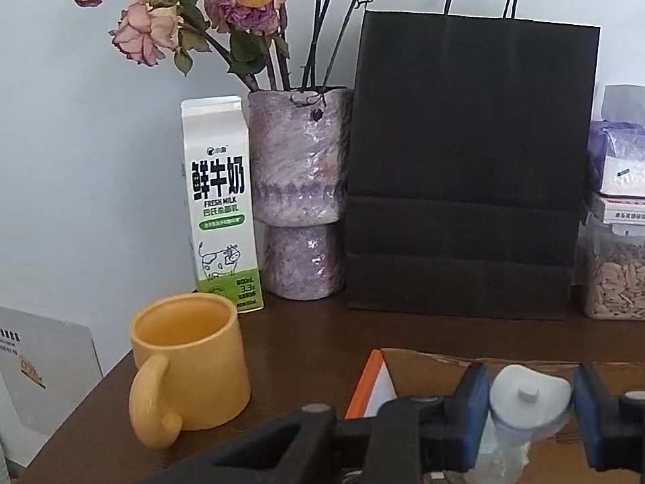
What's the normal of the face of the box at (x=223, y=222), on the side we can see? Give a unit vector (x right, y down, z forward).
(0.36, 0.26, -0.90)
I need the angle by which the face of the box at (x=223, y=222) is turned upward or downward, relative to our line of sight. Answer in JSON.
{"direction": "down", "degrees": 13}
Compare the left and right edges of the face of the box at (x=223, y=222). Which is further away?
Right.
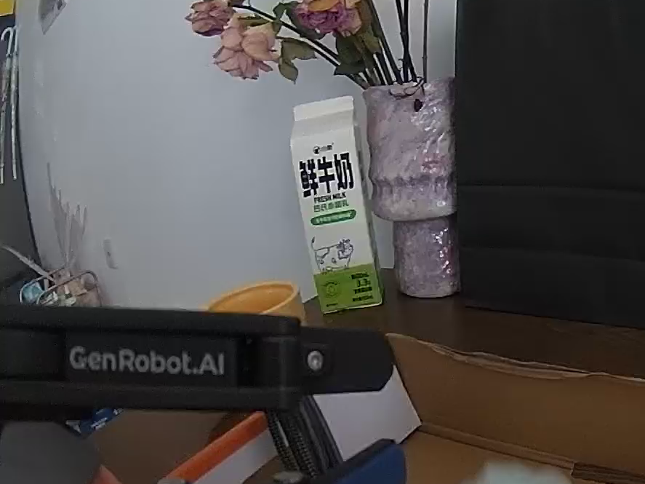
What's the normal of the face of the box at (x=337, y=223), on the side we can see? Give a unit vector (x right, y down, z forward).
(-0.15, 0.22, -0.96)
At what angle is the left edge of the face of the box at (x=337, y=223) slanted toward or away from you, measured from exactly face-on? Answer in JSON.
{"direction": "away", "degrees": 7}
